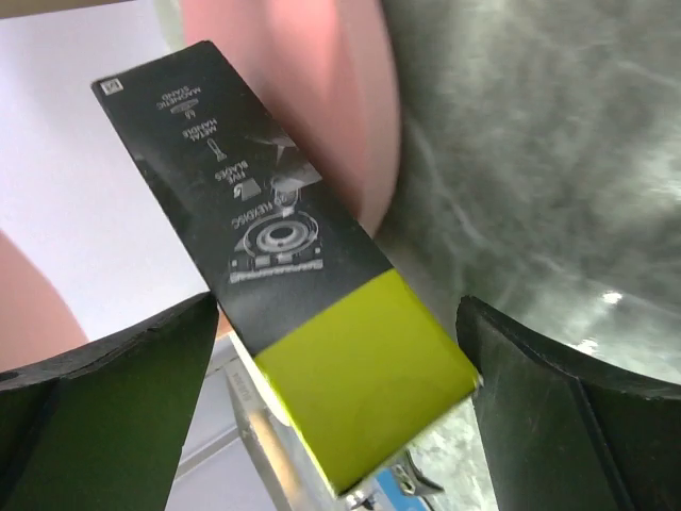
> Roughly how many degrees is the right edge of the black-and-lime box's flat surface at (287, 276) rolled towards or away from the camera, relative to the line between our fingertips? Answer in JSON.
{"direction": "away", "degrees": 1}
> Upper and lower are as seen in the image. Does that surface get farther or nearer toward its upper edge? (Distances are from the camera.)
farther
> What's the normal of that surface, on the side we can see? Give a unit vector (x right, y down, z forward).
x=-0.01, y=-0.44, z=-0.90
